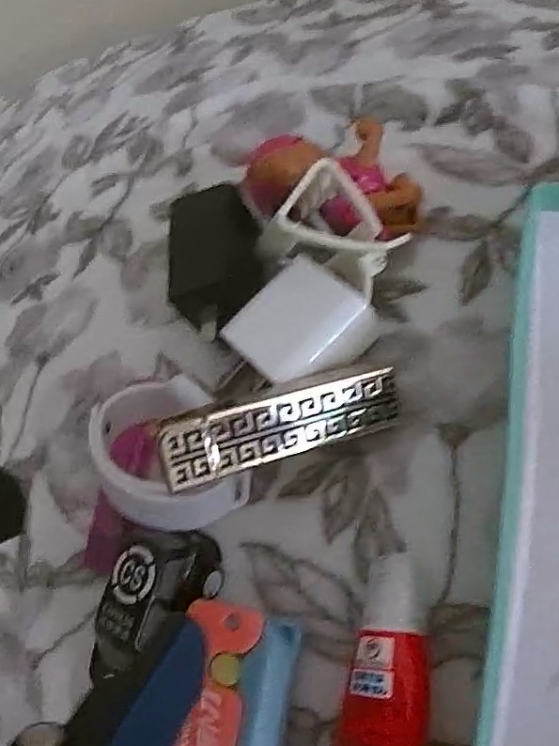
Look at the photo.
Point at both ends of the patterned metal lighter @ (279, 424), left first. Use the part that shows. (160, 462) and (399, 388)
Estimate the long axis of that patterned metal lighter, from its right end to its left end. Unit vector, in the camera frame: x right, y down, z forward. x=-0.93, y=0.25, z=-0.27
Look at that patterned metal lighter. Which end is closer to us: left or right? The left end.
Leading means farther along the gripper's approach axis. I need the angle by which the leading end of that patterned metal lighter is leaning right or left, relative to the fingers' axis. Right by 61 degrees.
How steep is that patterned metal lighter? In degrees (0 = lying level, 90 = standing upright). 27 degrees.
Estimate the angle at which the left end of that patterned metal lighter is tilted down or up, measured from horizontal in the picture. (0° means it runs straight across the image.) Down by 17 degrees.
